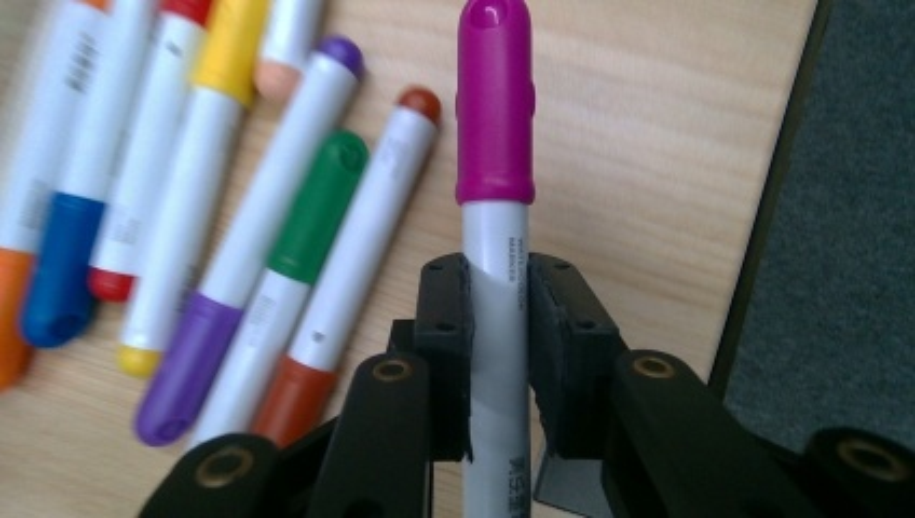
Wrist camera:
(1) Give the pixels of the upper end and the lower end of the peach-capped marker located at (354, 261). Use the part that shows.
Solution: (426, 89) and (278, 445)
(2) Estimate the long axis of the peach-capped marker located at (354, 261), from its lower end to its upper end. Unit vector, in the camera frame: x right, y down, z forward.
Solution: (0.37, -0.93, 0.08)
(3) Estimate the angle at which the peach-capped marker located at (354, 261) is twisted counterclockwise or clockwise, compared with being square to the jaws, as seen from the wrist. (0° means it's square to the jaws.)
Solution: 23 degrees clockwise
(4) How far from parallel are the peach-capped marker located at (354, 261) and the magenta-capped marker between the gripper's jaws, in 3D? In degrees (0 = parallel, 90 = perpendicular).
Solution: 21 degrees
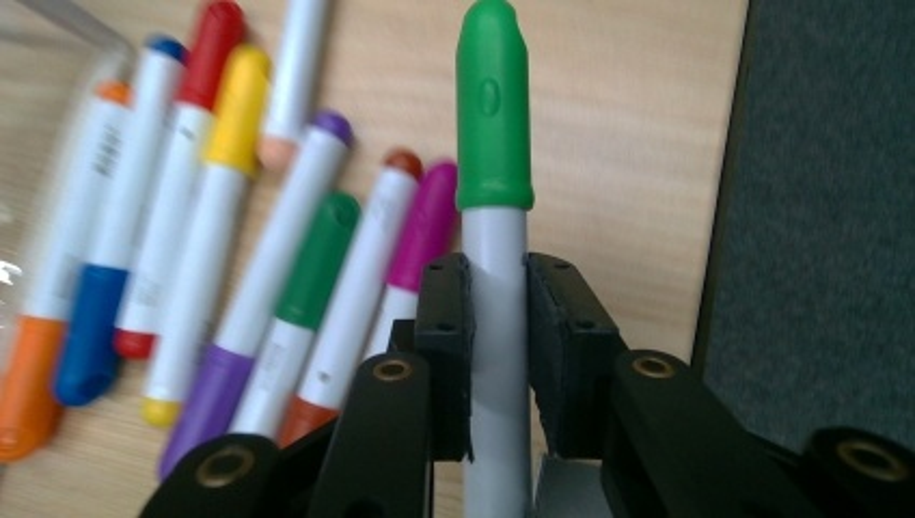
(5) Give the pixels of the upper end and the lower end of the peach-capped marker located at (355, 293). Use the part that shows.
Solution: (406, 151) and (300, 448)
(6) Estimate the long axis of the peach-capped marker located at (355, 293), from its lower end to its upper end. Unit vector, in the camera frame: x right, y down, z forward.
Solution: (0.30, -0.94, 0.18)
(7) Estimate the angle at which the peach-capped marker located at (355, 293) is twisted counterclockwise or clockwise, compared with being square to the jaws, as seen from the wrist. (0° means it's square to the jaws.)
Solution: 19 degrees clockwise
